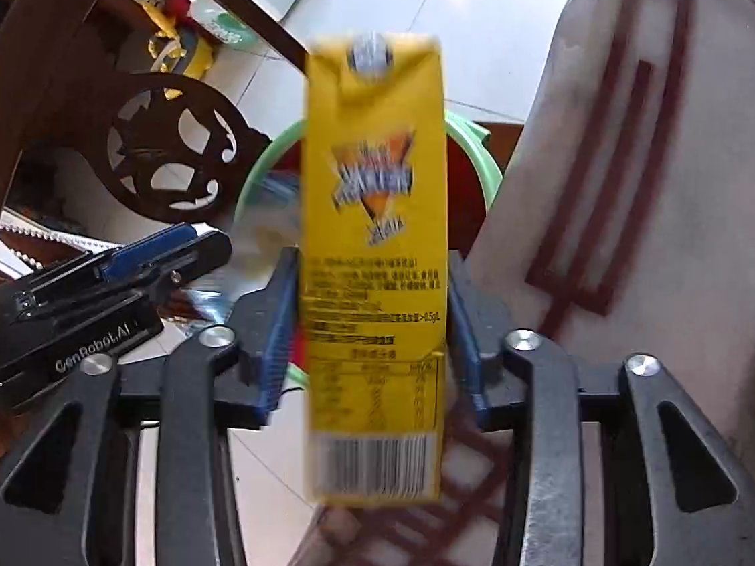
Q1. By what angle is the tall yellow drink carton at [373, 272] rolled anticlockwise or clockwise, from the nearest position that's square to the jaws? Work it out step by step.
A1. Ends: upper [375, 35]; lower [369, 505]
Axis, lower to upper (right, down, forward): [0.01, -0.99, -0.13]
Fingers: [-0.03, -0.54, 0.84]
Result: 1° clockwise.

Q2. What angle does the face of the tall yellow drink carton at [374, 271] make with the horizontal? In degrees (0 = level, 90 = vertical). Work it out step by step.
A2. Normal (right, down, forward): [-0.07, 0.13, -0.99]
Up: [-0.45, -0.09, -0.89]
Result: 26°.

